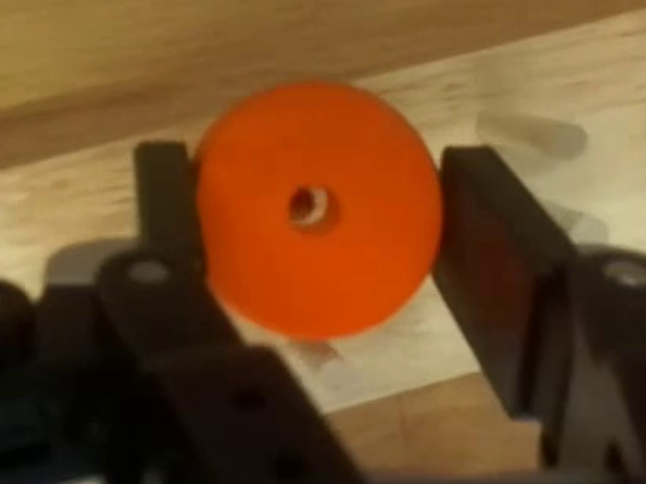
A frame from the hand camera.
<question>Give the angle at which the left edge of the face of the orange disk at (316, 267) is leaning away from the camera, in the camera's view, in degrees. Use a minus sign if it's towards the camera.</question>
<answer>-12</answer>
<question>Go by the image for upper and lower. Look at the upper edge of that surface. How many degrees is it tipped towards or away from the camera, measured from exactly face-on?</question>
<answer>2 degrees away</answer>
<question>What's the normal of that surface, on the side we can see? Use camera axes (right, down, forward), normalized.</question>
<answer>x=0.21, y=-0.05, z=-0.98</answer>
